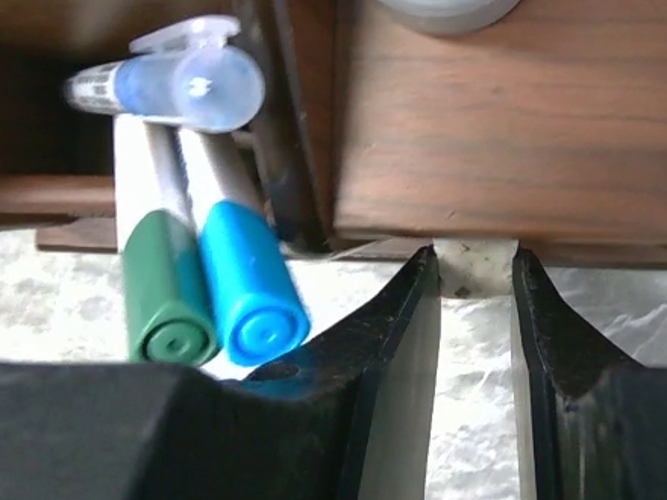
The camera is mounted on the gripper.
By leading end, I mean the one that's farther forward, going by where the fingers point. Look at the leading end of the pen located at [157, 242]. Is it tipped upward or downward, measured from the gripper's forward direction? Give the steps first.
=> Ends: upper [139, 114]; lower [175, 370]
Axis, lower to upper (right, down, forward): [-0.29, -0.62, 0.73]
Fingers: [0.17, -0.83, 0.54]
Result: Down.
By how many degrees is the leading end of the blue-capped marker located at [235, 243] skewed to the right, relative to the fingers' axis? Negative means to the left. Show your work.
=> Ends: upper [198, 125]; lower [273, 358]
Axis, lower to upper (right, down, forward): [-0.31, -0.63, 0.71]
Fingers: [0.17, -0.83, 0.54]
Result: -30
